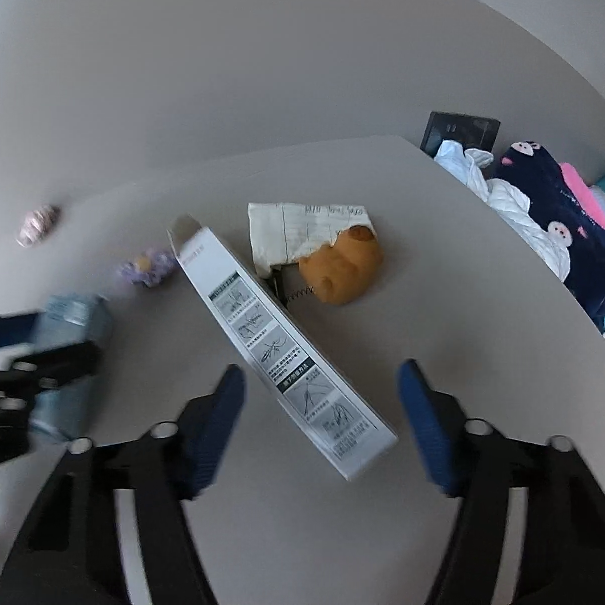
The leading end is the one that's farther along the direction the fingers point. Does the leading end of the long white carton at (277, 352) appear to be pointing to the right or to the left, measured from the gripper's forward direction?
Left.
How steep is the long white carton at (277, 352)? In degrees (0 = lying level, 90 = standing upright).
1 degree.
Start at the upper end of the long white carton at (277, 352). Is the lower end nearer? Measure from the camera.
Yes.
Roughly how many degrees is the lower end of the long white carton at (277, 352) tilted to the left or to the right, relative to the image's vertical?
39 degrees right.
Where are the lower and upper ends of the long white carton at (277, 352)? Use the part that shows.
(373, 461) and (191, 236)
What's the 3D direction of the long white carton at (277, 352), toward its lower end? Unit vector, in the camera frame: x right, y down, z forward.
x=0.61, y=0.67, z=-0.43
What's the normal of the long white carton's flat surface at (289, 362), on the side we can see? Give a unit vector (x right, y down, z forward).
x=-0.18, y=-0.41, z=-0.90
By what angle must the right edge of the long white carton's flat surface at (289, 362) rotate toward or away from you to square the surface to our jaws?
Turn it 8 degrees away from me.
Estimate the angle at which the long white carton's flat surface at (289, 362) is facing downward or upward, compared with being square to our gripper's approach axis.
41 degrees up.
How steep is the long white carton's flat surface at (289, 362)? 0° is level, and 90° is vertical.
17 degrees.
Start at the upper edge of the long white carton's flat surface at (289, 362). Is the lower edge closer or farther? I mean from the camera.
Closer.
